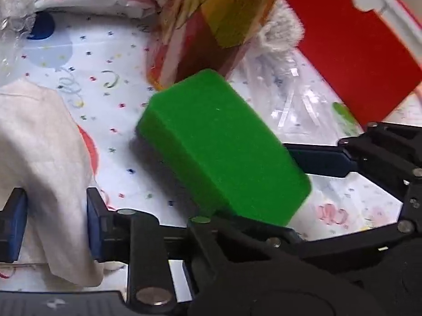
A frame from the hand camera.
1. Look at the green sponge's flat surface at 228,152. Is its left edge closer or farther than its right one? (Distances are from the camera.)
closer
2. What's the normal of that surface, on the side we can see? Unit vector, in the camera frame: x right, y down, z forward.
[0.44, -0.46, -0.77]
